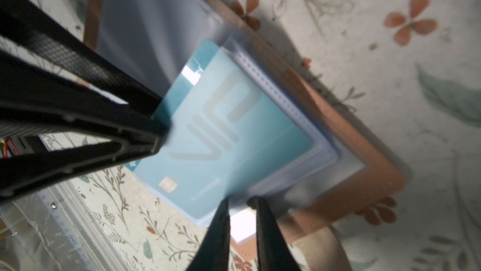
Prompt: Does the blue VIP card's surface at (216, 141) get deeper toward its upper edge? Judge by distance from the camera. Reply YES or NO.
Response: NO

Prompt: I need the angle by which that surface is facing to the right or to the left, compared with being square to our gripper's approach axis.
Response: 12 degrees to the left.

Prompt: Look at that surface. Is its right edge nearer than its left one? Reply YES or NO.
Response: YES

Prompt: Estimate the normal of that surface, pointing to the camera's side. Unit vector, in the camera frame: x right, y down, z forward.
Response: x=-0.24, y=0.49, z=-0.84

